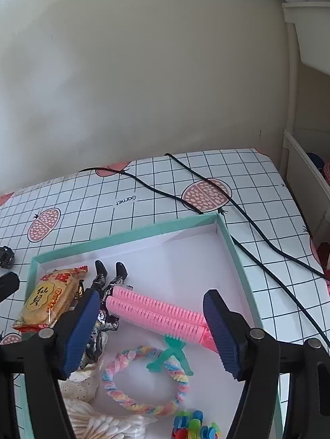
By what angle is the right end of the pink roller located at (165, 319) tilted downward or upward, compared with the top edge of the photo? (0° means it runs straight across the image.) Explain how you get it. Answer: Ends: right (222, 340); left (108, 294)
Result: 22° down
